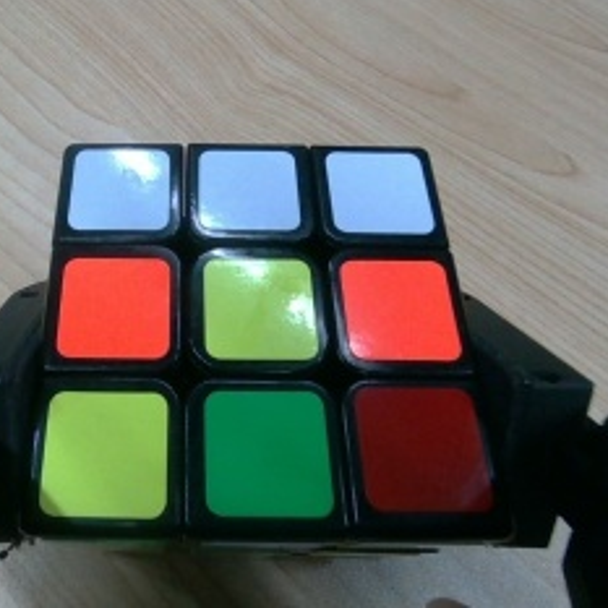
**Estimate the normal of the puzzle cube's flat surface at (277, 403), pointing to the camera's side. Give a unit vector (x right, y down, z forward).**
[0.24, -0.38, -0.89]

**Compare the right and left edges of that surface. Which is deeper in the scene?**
right

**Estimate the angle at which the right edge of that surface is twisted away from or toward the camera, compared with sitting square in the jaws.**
2° away

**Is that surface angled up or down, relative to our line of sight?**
up

